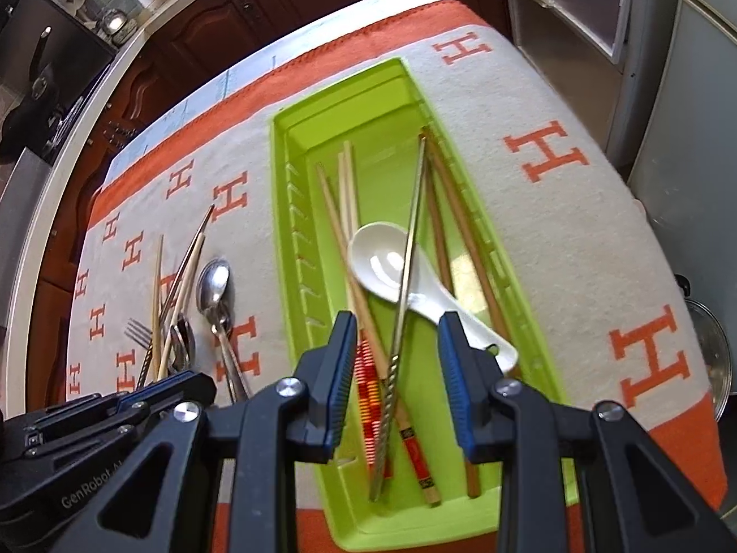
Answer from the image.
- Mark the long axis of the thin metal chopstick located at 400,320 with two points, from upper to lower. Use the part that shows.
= 424,137 and 373,501
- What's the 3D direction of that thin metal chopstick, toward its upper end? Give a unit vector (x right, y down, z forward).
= (0.16, -0.94, 0.29)
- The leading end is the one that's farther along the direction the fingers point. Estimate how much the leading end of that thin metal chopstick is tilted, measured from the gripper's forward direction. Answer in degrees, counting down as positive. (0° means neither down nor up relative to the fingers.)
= -50
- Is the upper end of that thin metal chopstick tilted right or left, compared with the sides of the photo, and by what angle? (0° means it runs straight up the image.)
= 8 degrees right
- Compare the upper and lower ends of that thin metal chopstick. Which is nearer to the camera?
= the lower end
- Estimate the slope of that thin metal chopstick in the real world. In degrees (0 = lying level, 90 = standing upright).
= 0 degrees
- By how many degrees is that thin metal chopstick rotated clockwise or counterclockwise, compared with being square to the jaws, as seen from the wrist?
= 10 degrees clockwise
